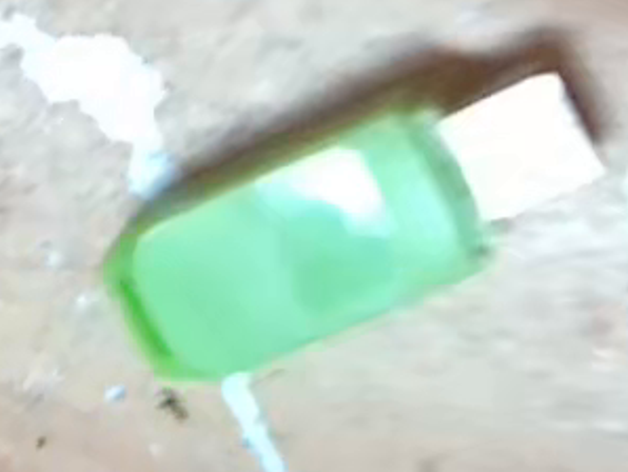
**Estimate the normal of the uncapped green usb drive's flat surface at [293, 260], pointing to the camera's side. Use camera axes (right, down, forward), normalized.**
(-0.24, 0.45, -0.86)

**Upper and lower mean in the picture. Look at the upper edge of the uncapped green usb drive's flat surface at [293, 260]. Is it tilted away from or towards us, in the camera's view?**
Towards

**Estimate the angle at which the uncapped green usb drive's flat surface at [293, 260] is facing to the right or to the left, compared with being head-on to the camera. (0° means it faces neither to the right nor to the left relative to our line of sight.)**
17 degrees left

